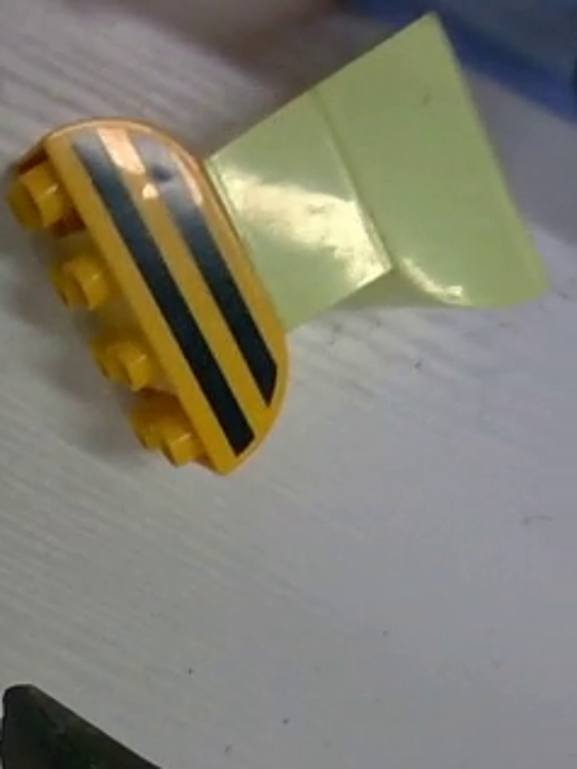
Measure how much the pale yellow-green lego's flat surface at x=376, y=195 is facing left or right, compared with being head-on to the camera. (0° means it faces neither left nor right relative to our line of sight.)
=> Right by 26 degrees
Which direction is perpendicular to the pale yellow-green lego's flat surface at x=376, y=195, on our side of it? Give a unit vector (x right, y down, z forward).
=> [0.39, 0.11, -0.92]
